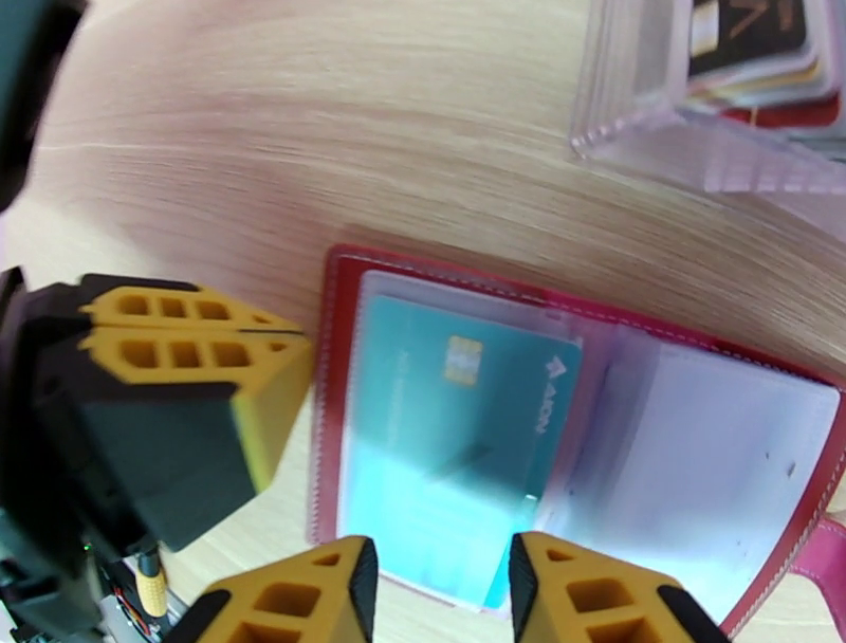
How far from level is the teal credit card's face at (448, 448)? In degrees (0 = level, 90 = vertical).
1°
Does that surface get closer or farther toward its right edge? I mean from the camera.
closer
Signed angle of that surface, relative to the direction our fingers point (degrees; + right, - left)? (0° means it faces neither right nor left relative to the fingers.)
-22
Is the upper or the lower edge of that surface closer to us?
the upper edge
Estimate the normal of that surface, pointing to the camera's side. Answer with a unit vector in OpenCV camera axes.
[-0.39, 0.15, -0.91]
